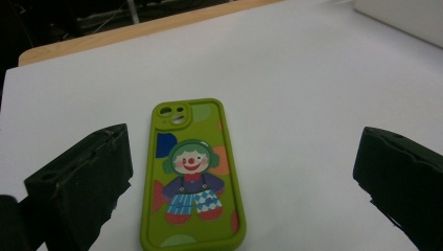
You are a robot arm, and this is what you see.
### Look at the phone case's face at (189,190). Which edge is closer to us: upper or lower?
Lower

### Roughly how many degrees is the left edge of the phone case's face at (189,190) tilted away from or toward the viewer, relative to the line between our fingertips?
1° away

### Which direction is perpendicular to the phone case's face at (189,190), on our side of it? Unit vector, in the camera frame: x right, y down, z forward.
[-0.02, -0.66, -0.75]

